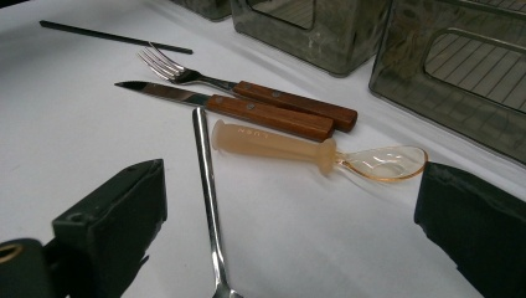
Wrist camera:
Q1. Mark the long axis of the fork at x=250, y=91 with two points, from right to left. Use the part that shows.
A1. x=357, y=118 and x=136, y=63

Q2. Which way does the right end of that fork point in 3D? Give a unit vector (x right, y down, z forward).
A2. [0.84, 0.30, -0.44]

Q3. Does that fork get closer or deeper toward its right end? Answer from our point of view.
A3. Closer.

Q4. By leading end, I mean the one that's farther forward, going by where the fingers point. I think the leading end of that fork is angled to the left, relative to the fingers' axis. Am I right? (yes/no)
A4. Yes.

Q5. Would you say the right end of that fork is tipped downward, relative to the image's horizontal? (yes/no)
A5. Yes.

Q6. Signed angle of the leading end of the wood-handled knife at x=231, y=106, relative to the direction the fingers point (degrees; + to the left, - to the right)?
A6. 61

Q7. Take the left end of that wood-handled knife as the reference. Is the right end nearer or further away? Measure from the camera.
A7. Nearer.

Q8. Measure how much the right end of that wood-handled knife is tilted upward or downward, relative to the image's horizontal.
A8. Downward by 13°.

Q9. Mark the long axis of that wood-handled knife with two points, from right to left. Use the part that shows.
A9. x=333, y=131 and x=116, y=80

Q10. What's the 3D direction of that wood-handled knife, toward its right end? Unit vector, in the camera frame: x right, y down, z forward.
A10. [0.87, 0.26, -0.41]

